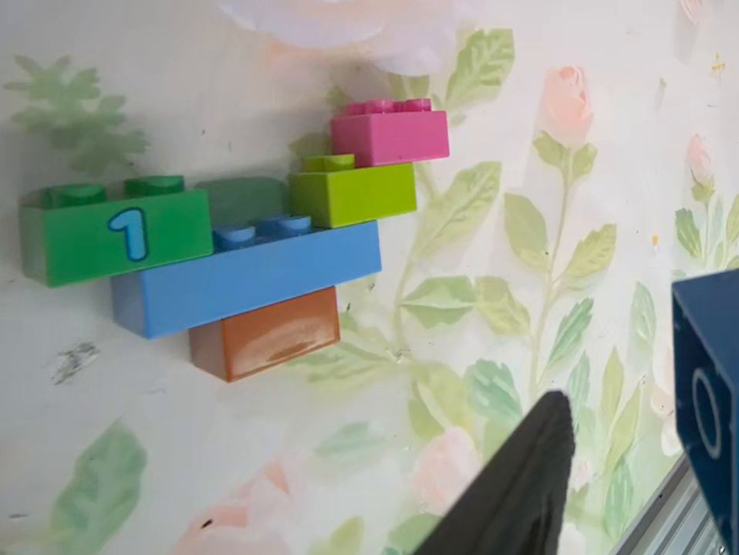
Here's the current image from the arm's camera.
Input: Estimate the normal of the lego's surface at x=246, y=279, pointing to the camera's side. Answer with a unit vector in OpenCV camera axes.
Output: x=0.45, y=0.13, z=-0.88
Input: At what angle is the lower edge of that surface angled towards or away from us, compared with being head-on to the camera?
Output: 8 degrees away
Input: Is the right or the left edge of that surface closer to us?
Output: Left
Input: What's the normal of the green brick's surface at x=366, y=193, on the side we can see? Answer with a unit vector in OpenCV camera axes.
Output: x=0.46, y=0.13, z=-0.88
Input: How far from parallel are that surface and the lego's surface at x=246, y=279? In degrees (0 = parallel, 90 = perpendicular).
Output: 1 degree
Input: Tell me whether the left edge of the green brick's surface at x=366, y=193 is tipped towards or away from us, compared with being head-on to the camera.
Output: Towards
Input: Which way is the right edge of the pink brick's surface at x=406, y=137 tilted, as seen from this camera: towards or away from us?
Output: Away
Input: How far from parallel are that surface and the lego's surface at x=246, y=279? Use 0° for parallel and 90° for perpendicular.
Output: 2 degrees
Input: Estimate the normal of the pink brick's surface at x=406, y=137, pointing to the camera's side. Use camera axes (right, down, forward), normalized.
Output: x=0.45, y=0.10, z=-0.89
